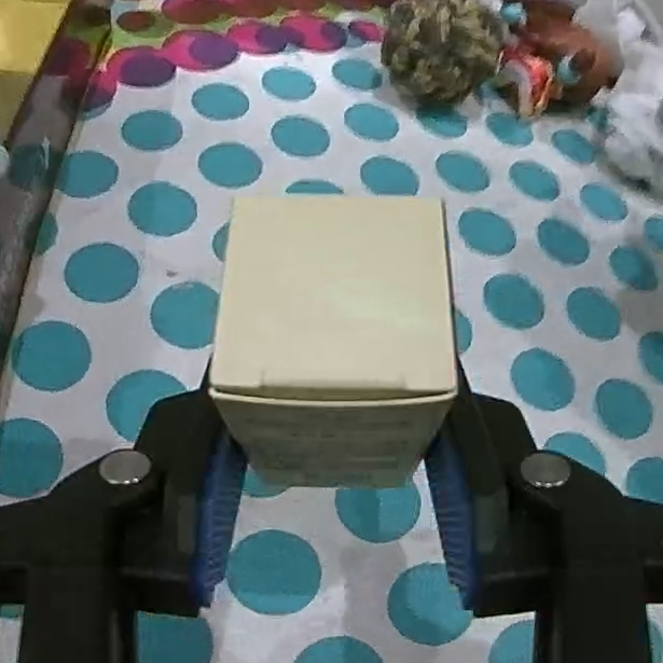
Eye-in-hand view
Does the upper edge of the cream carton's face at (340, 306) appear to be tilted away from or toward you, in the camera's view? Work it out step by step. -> Normal (right, down, forward): (0.03, -0.41, -0.91)
Result: Away.
